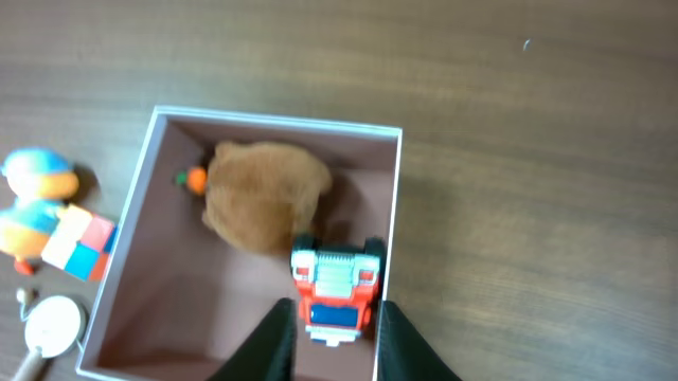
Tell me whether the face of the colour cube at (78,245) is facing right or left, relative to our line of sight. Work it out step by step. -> Normal (right, down, forward): (-0.08, -0.26, -0.96)
Result: left
